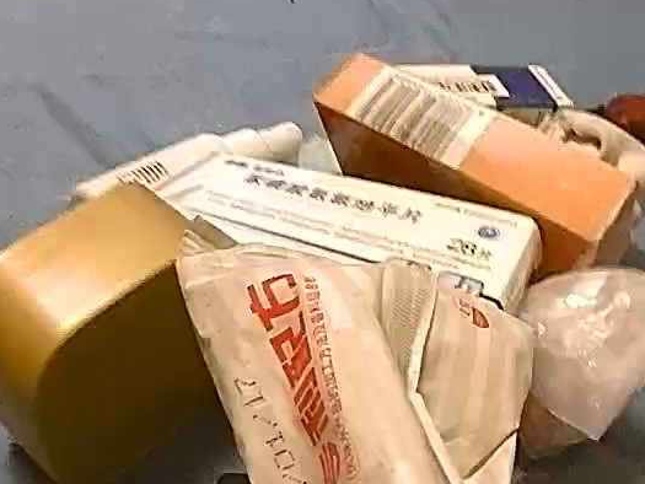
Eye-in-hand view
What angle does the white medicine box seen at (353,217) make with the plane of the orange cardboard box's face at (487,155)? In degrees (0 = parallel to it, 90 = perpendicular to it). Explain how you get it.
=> Ends: right (539,259); left (166,178)
Axis, left to right (right, down, forward): [0.92, 0.21, -0.34]
Other normal: [-0.32, -0.38, -0.87]
Result: 4 degrees
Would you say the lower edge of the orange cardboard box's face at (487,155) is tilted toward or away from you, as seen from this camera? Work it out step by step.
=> Normal (right, down, forward): [-0.32, -0.38, -0.87]
Result: toward
